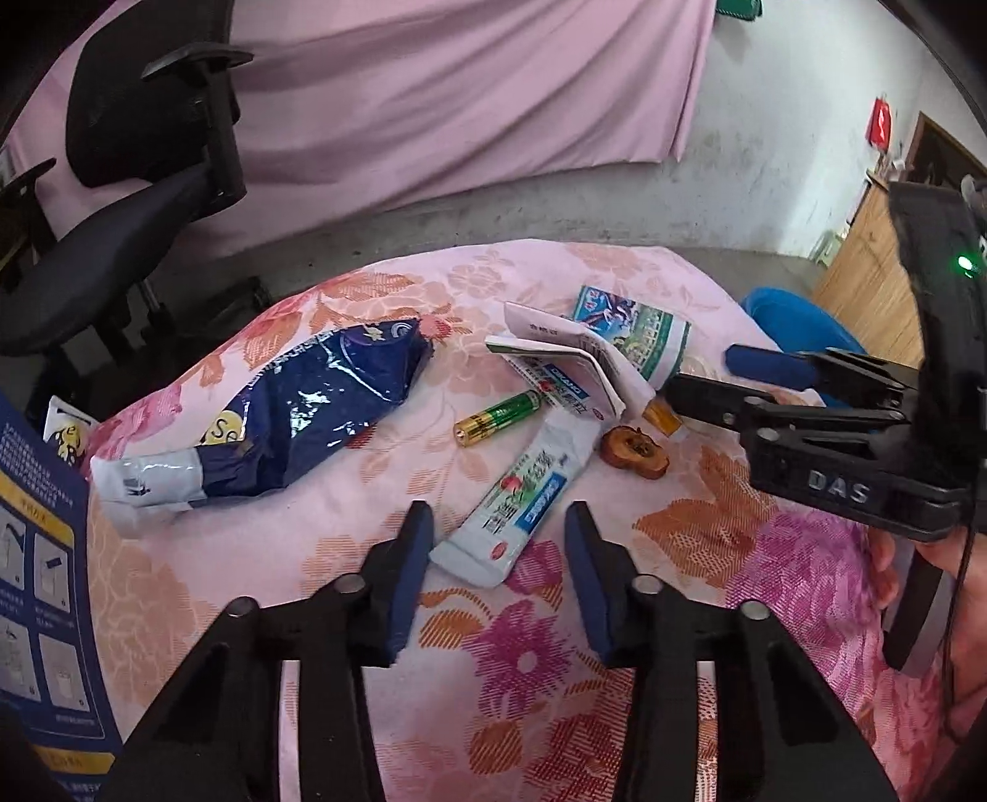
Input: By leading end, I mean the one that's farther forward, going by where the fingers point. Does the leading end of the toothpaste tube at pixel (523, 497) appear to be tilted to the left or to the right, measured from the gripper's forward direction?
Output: right
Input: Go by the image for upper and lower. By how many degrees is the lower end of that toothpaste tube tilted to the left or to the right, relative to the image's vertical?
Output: left by 36°
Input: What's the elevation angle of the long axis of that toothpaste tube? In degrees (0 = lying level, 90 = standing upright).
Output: 3°
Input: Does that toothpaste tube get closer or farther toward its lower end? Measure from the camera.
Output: closer
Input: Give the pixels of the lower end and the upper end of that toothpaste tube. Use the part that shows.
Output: (458, 582) and (586, 409)
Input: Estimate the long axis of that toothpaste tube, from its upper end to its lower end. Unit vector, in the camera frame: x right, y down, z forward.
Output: [-0.55, 0.54, -0.64]
